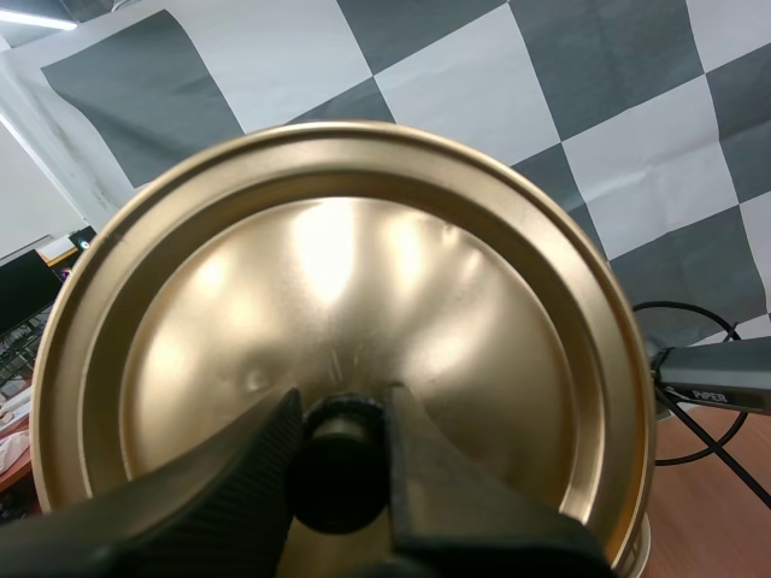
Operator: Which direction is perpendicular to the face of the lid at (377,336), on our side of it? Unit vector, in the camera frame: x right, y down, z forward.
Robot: x=0.04, y=-0.04, z=-1.00
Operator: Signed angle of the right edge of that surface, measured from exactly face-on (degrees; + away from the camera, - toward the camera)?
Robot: 1
